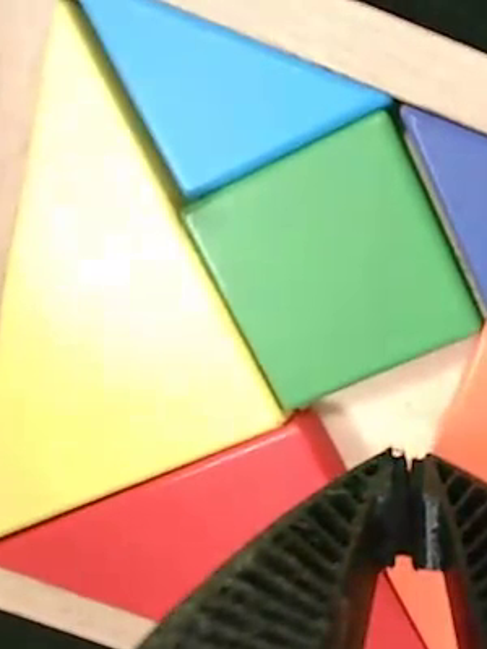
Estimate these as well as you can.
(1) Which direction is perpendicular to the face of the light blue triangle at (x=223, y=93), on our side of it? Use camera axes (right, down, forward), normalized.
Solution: (-0.34, 0.26, -0.90)
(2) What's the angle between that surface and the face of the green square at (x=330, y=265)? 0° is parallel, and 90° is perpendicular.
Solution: 1 deg
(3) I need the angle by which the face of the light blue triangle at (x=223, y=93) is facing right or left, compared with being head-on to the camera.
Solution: left by 21 deg
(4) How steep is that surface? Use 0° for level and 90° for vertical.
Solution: 2 deg
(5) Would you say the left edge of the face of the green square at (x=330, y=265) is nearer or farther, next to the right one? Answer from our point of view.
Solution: farther
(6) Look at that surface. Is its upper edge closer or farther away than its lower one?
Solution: closer
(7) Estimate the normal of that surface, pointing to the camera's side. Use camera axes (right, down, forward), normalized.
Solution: (-0.32, 0.26, -0.91)
